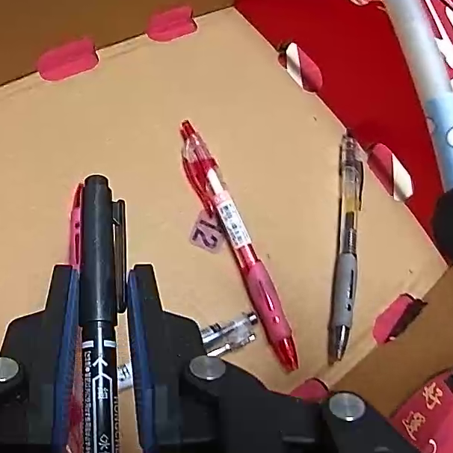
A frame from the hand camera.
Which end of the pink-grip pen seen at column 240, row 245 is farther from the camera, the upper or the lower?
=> Upper
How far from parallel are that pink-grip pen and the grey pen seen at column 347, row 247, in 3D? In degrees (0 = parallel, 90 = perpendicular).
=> 38°
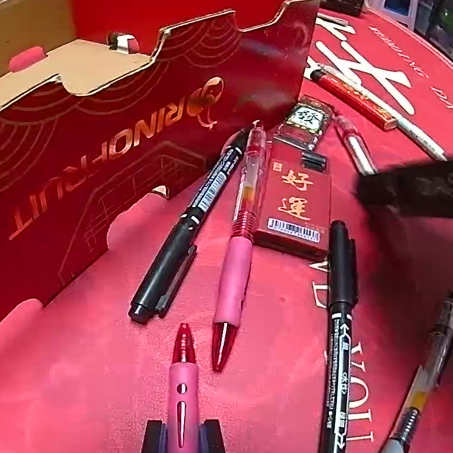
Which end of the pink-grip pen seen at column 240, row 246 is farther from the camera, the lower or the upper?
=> Upper
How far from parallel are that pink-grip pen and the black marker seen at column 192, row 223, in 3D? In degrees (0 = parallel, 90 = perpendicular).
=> 11°
